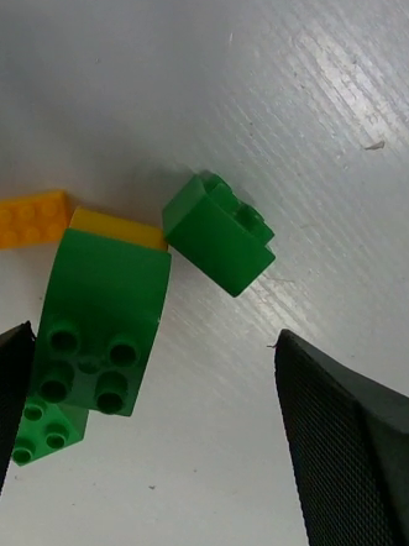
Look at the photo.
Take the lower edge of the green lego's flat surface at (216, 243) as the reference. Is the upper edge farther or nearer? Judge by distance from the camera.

nearer

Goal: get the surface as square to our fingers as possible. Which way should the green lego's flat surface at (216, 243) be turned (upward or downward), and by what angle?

turn it 28° down

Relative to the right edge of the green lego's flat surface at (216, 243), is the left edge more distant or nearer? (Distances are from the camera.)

nearer

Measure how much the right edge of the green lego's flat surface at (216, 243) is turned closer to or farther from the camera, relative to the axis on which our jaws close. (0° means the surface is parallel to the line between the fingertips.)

4° farther

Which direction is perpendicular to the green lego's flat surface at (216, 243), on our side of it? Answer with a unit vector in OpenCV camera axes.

x=0.12, y=0.37, z=-0.92

